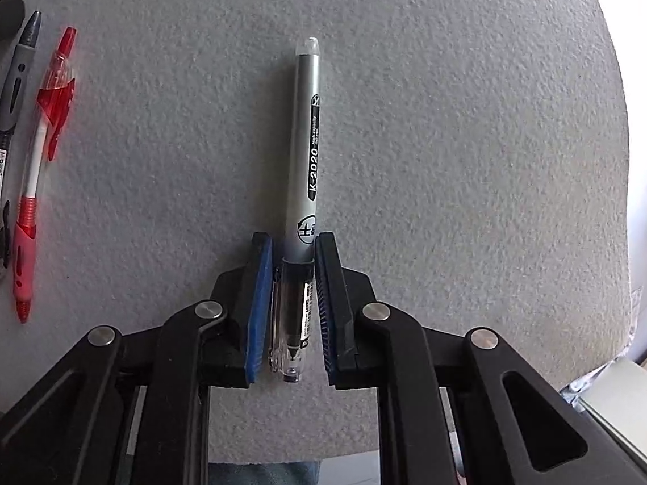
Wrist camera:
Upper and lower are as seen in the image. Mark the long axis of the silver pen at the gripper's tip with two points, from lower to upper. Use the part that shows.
(287, 381) and (311, 37)
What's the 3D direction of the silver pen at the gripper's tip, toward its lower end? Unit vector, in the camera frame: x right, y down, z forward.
x=-0.08, y=0.97, z=0.24
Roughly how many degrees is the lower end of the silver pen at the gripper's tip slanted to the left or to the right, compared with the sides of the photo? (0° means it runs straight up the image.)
4 deg left
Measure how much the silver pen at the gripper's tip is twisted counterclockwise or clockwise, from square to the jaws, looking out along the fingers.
4 deg CW
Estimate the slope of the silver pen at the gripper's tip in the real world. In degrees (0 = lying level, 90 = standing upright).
1 deg
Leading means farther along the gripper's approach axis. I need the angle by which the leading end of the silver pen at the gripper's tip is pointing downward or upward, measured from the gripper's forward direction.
75 deg up
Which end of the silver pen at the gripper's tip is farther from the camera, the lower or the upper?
lower
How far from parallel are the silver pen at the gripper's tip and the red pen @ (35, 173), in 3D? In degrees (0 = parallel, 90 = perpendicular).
13 deg
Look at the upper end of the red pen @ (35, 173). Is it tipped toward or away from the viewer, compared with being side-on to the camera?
toward
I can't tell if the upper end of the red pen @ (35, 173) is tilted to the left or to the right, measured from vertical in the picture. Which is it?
right
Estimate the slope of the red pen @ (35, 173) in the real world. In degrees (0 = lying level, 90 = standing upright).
2 deg
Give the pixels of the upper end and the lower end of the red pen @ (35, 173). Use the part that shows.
(78, 29) and (21, 322)
